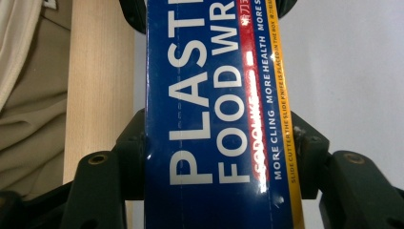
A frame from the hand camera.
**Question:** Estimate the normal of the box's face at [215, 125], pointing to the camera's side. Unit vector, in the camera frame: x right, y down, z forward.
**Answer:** (-0.02, -0.20, -0.98)

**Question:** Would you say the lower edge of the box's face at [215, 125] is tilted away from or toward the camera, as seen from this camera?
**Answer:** Toward

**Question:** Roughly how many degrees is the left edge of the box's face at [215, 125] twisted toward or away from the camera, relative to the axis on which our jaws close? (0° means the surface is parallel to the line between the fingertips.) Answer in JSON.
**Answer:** {"direction": "away", "degrees": 2}

